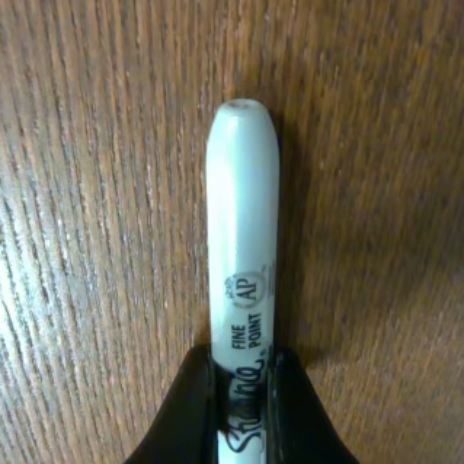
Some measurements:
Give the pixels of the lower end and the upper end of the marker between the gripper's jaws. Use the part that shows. (243,463) and (241,99)
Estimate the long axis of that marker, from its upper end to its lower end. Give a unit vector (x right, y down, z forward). [0.01, 0.90, 0.43]
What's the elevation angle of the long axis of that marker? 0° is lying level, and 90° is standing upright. 7°
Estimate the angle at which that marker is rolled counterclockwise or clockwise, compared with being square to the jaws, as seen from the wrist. 1° counterclockwise
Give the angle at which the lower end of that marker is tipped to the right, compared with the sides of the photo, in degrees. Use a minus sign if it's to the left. 0
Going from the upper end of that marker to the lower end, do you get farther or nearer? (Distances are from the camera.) Farther
